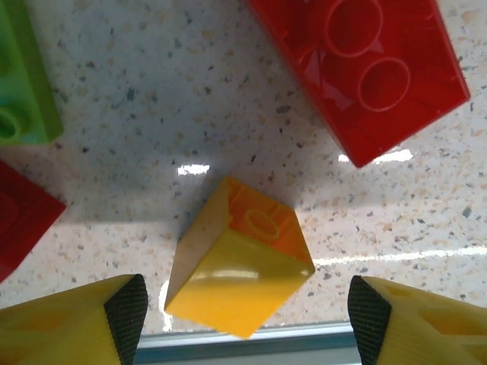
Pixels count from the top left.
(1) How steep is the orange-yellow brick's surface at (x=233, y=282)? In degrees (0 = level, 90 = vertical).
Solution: 2 deg
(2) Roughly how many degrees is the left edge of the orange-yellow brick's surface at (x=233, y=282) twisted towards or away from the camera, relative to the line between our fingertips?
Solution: 4 deg towards
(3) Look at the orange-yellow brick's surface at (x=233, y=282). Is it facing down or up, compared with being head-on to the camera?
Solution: down
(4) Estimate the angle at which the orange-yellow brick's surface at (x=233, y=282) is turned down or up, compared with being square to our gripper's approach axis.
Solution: 1 deg down
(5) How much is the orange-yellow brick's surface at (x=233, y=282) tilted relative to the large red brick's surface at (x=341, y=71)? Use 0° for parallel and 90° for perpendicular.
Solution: 1 deg
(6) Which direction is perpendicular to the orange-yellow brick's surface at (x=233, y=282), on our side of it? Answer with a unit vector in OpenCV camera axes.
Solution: x=0.06, y=0.47, z=-0.88
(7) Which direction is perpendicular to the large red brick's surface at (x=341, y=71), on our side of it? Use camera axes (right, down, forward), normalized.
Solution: x=0.06, y=0.48, z=-0.88
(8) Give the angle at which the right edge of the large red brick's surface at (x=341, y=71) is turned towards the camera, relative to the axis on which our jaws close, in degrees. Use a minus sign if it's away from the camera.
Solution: -4
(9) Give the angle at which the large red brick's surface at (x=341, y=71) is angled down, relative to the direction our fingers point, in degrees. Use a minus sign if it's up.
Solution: 2
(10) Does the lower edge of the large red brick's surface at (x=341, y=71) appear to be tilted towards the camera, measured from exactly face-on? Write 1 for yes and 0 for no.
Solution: 0
